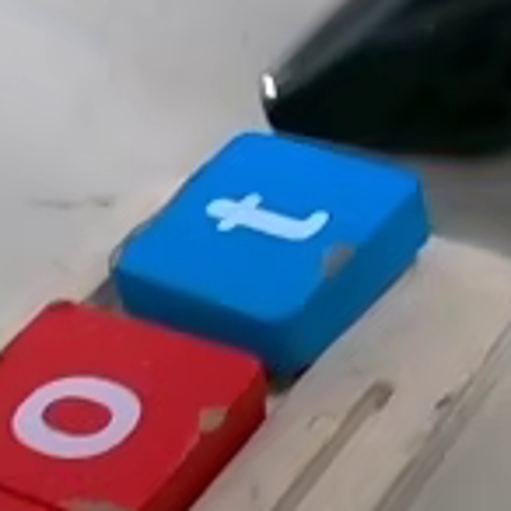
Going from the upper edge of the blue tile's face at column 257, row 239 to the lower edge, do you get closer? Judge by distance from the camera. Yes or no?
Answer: yes
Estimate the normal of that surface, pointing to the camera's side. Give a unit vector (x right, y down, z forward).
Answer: x=-0.09, y=-0.78, z=-0.62
